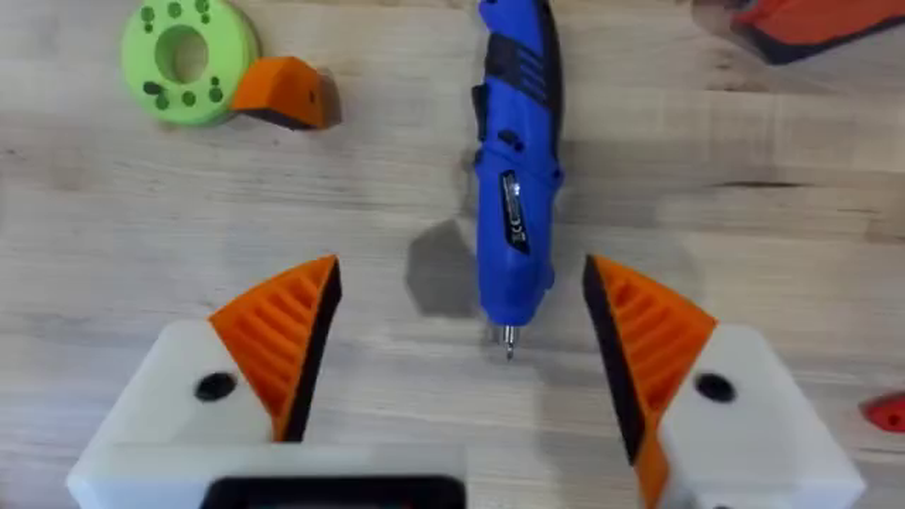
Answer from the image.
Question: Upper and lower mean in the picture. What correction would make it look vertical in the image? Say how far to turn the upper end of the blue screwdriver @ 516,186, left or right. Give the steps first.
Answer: Ends: upper 525,0; lower 508,358
Result: Turn it 3° left.

